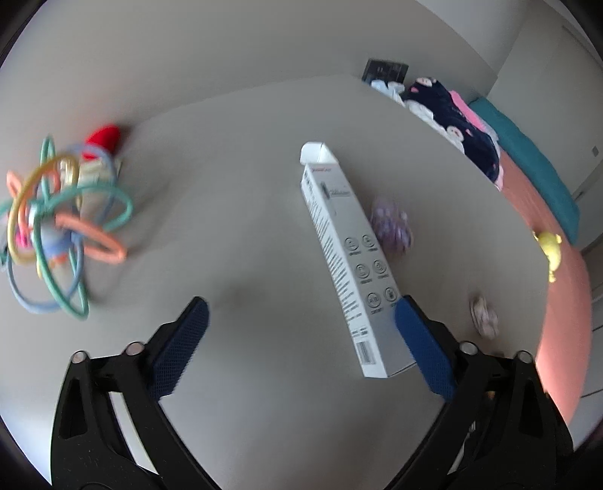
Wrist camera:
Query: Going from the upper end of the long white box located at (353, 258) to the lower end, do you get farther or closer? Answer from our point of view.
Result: Closer.
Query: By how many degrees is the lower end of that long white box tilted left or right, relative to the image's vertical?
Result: Right by 19 deg.
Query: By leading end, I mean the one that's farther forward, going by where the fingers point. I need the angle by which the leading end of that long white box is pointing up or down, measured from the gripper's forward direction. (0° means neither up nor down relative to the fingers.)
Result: Up by 48 deg.
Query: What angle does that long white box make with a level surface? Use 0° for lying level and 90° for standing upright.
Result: 1 deg.
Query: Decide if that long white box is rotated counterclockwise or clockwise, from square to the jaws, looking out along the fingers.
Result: Counterclockwise.
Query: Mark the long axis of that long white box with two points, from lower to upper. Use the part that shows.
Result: (390, 377) and (308, 142)
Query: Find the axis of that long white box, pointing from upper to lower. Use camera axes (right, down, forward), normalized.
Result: (0.24, 0.88, -0.42)
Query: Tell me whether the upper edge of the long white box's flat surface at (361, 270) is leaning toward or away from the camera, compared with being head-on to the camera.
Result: Away from the camera.
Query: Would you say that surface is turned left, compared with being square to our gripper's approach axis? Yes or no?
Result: No.
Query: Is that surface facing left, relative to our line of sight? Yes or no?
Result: No.
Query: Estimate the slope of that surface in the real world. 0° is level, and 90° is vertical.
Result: 1 deg.
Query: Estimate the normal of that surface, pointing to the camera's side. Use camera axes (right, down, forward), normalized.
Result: (0.14, -0.47, -0.87)
